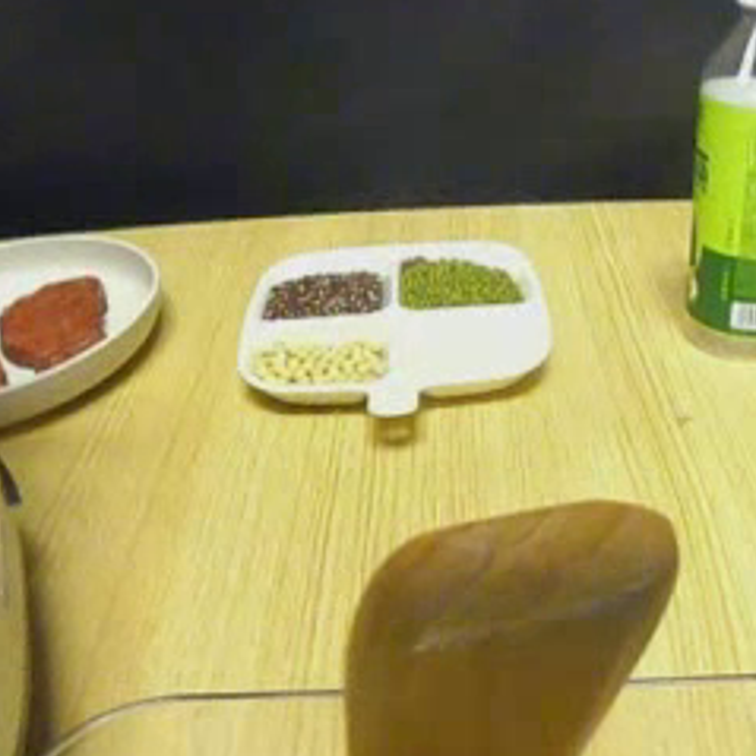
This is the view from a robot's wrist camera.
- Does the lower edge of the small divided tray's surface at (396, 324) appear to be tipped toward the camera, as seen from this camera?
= Yes
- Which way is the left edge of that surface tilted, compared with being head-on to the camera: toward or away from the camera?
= Away
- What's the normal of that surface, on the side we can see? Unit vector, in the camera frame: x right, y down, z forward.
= [-0.12, -0.82, -0.55]
